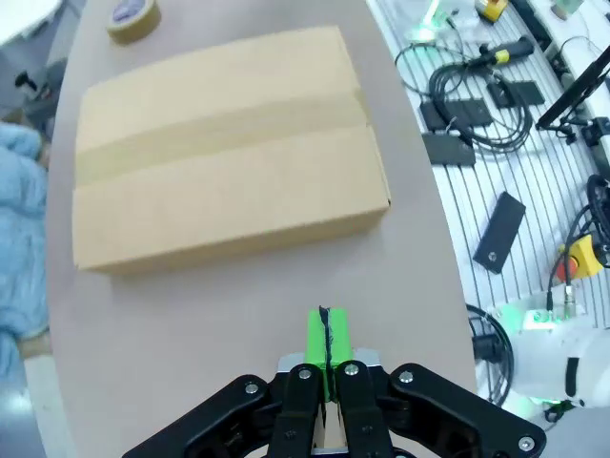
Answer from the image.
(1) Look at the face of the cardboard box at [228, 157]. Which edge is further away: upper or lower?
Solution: upper
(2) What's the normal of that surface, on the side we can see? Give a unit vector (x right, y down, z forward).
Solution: [-0.04, -0.22, -0.97]
